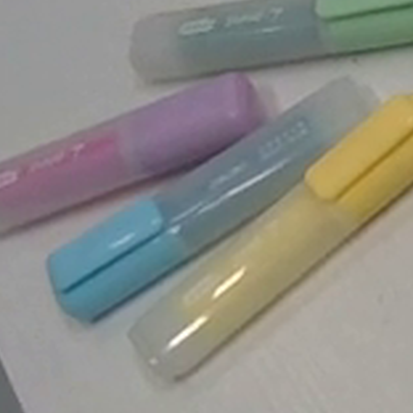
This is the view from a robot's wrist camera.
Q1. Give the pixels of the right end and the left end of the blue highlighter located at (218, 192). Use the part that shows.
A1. (370, 91) and (57, 301)

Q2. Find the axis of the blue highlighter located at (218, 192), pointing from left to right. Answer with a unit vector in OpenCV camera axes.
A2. (0.79, -0.58, -0.21)

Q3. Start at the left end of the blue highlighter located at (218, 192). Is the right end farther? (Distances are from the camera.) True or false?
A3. False.

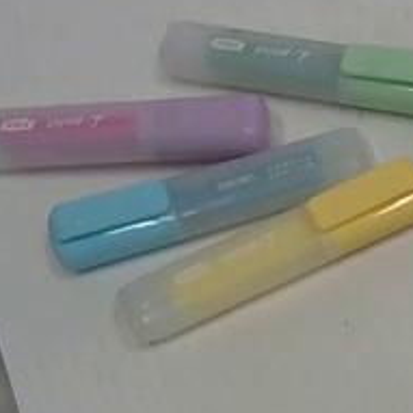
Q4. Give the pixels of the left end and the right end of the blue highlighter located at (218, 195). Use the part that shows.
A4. (54, 248) and (370, 148)

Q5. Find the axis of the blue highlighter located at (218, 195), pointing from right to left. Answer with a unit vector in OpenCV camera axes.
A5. (-0.93, 0.35, 0.10)

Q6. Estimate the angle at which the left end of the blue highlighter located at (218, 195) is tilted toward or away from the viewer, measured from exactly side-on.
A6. Away from the viewer by 5°.

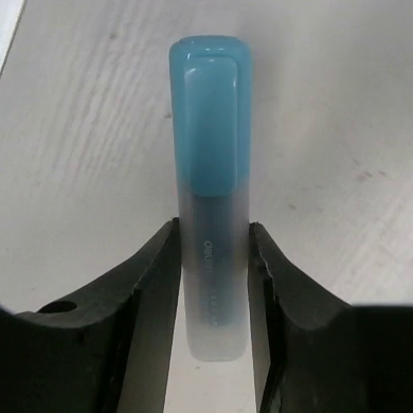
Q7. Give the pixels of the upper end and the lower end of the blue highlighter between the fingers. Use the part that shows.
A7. (212, 36) and (214, 361)

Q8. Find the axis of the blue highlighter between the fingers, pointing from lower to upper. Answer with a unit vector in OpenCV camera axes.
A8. (-0.02, -0.87, -0.48)

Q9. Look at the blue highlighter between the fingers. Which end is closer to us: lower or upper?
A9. The upper end.

